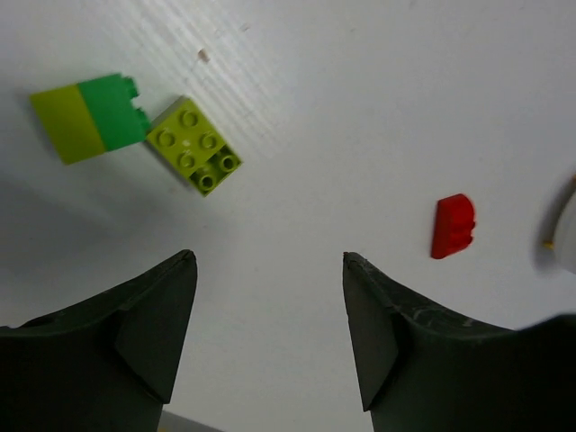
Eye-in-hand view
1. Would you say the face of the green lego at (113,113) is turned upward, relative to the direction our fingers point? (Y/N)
Y
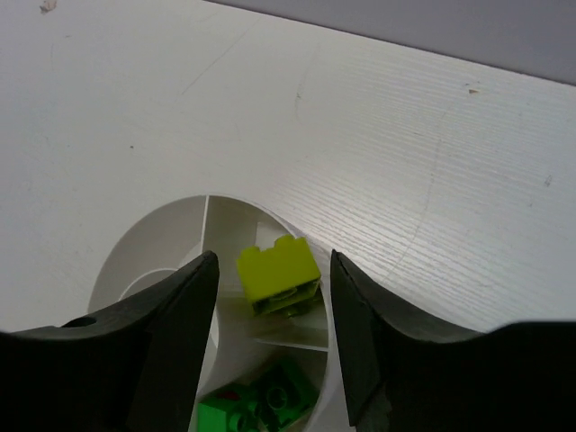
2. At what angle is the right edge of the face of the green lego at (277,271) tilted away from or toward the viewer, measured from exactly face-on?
0°
